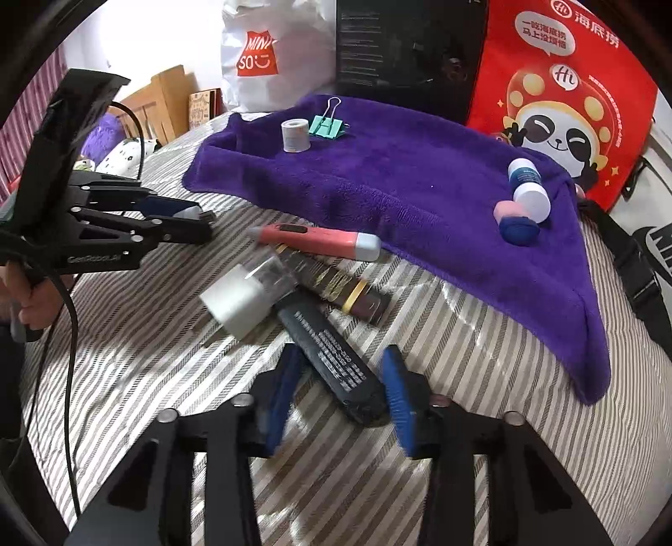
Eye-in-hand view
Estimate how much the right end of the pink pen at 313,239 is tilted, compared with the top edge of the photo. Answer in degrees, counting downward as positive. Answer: 9
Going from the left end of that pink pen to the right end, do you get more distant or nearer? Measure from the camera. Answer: nearer
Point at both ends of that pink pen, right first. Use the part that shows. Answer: 380,251 and 247,229
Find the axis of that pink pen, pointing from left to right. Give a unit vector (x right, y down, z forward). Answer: [0.97, 0.19, -0.17]
